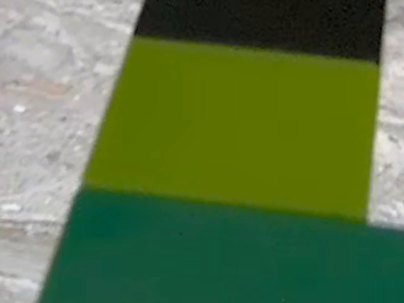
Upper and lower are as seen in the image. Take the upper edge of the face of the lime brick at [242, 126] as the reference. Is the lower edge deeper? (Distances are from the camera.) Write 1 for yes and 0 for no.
0
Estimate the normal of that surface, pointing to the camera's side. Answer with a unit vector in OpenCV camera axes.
(-0.11, -0.50, -0.86)
